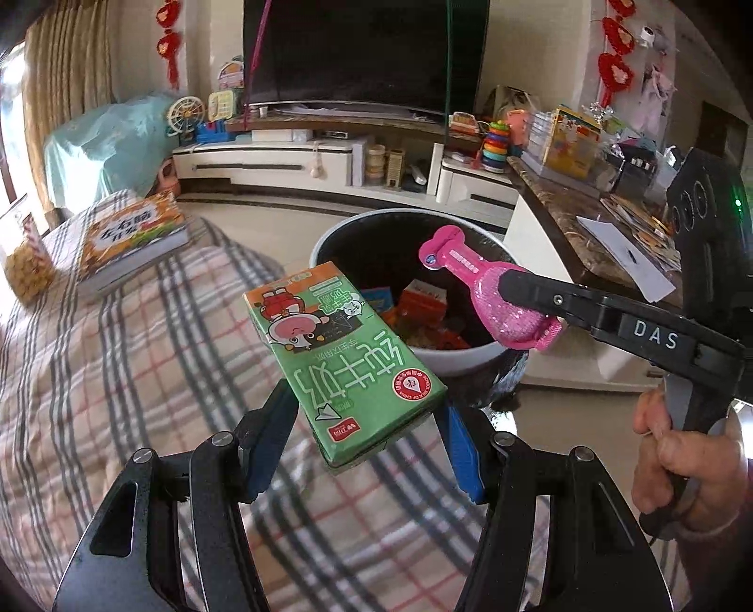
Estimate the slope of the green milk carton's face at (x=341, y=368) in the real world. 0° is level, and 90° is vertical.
2°
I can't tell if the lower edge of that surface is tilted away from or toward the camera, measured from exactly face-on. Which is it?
toward the camera
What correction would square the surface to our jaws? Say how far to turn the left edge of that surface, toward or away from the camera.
turn it away from the camera by 3°
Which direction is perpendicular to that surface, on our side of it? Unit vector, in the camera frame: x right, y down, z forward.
x=0.11, y=-0.65, z=-0.75
